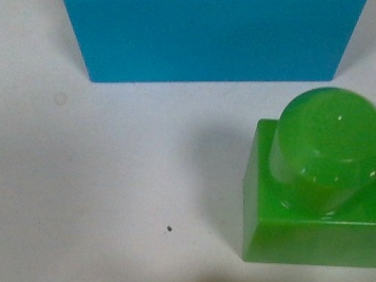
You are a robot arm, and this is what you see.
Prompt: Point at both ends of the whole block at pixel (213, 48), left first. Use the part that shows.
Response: (71, 50) and (359, 47)

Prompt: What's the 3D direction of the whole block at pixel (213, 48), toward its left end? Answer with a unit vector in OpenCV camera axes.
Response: [-1.00, 0.01, 0.04]

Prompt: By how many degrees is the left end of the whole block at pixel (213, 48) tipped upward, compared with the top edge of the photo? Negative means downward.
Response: -1

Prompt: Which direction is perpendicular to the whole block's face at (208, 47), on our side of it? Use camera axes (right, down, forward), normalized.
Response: [-0.01, 0.86, -0.52]

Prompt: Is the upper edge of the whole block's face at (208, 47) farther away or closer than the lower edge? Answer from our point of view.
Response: closer

